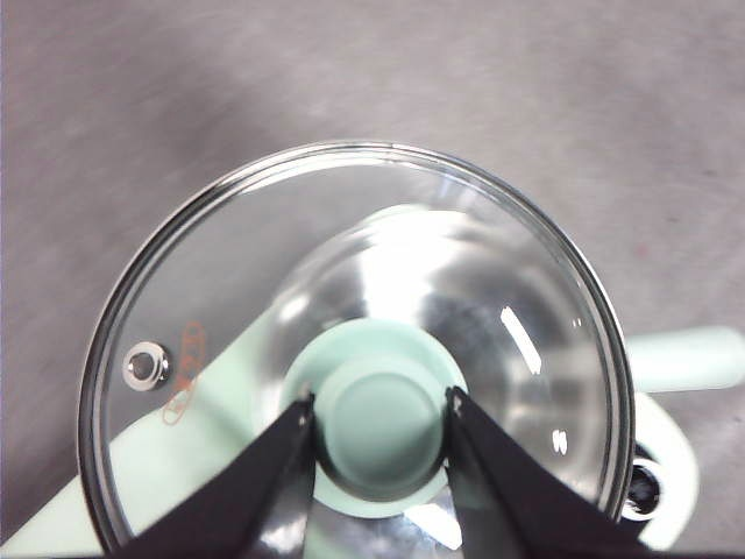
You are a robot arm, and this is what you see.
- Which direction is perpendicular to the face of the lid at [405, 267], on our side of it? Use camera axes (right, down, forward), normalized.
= (0.09, -0.10, -0.99)
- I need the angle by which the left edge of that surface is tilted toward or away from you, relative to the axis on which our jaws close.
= Toward me by 6°
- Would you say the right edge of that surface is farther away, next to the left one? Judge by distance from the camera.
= Yes
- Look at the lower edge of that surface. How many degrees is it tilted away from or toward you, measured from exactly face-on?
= Toward me by 7°
